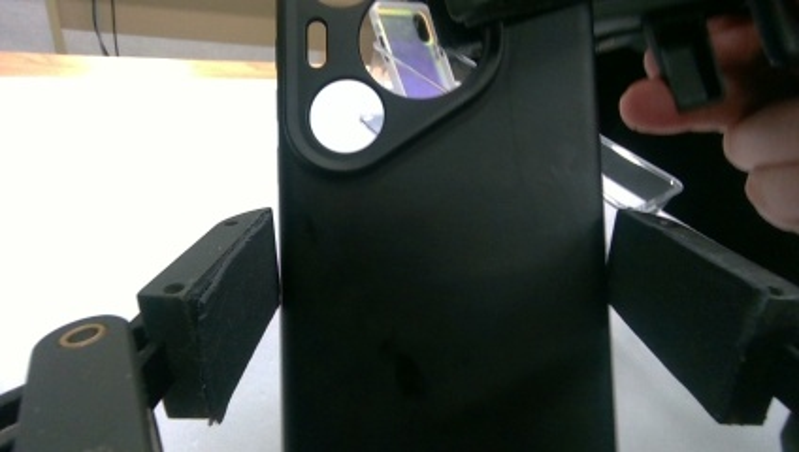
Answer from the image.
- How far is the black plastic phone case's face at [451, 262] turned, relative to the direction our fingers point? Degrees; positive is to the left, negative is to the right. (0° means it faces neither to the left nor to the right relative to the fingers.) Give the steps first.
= Normal (right, down, forward): x=-0.02, y=-0.17, z=-0.99
Fingers: x=0.00, y=-0.30, z=0.95
Result: 1
